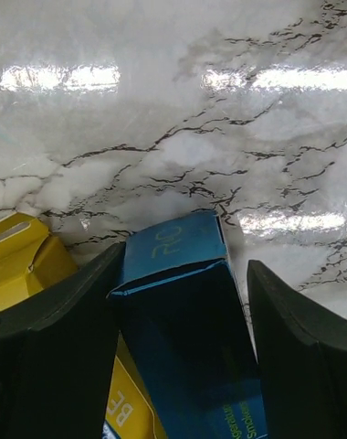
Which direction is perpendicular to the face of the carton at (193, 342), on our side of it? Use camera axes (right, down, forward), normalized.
(-0.01, 0.27, -0.96)
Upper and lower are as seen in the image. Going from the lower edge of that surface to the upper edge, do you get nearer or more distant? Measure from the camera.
nearer
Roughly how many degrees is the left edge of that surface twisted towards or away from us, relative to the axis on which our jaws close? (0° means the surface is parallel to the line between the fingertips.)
4° towards
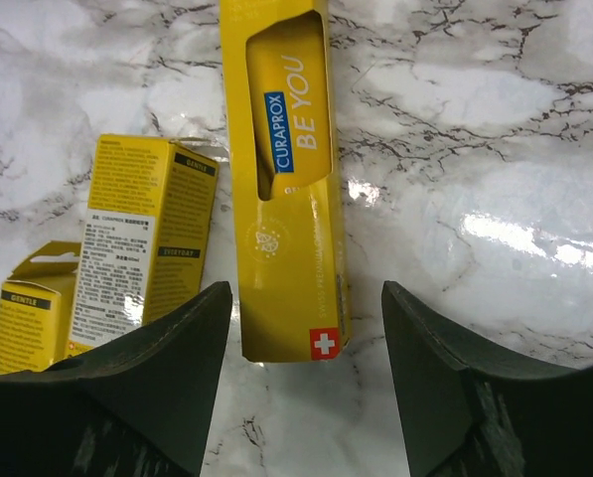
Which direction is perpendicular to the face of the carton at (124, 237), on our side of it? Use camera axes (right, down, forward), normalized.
(-0.28, -0.07, -0.96)
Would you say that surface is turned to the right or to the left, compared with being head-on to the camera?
left
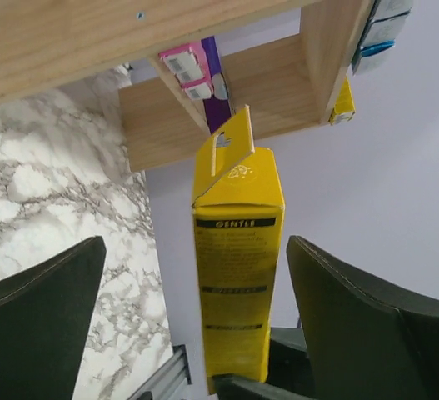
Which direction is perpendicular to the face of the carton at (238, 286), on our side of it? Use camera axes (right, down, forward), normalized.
(0.00, 0.61, -0.79)
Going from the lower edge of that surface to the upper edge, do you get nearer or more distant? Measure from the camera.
nearer
